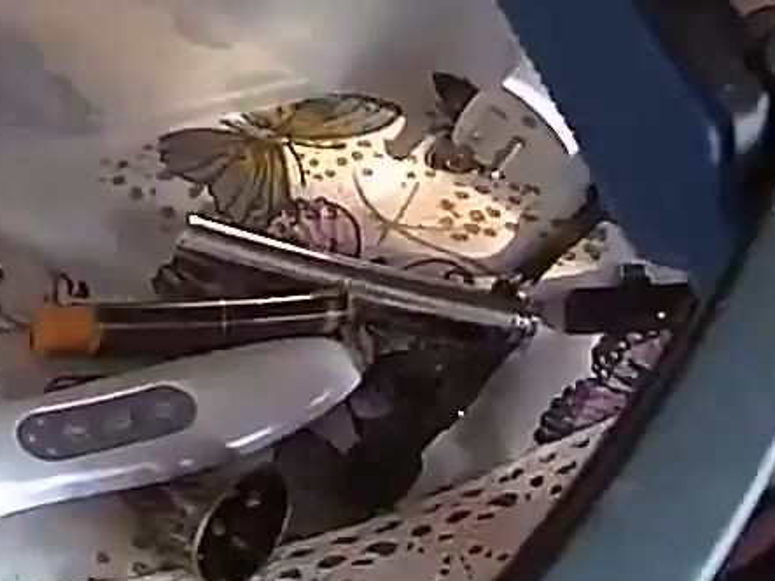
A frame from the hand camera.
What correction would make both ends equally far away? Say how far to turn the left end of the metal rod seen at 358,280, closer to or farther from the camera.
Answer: turn it 6° farther from the camera
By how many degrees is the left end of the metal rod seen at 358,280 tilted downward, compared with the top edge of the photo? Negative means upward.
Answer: -14
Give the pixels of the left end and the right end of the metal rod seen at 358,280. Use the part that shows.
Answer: 182,228 and 537,319
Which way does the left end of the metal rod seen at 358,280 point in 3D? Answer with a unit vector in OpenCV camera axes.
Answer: x=-0.95, y=-0.30, z=-0.12
